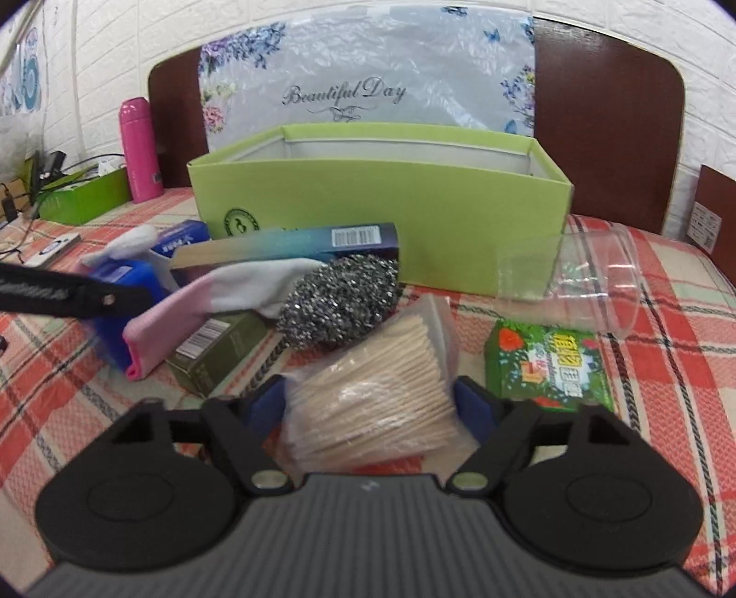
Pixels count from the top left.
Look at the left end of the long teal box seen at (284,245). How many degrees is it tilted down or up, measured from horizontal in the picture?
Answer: Down by 5°
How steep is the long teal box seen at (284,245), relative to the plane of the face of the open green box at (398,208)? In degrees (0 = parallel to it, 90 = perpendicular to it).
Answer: 19°
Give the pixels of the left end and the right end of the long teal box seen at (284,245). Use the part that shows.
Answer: (171,257) and (398,237)
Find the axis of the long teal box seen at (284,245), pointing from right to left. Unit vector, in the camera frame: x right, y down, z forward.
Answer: [-1.00, 0.06, 0.01]
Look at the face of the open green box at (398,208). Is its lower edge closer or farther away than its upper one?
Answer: Farther away
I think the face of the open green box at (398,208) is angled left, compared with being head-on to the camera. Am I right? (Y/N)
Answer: Y
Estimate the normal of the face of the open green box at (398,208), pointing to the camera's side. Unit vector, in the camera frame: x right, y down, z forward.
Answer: [-0.29, 0.60, -0.74]
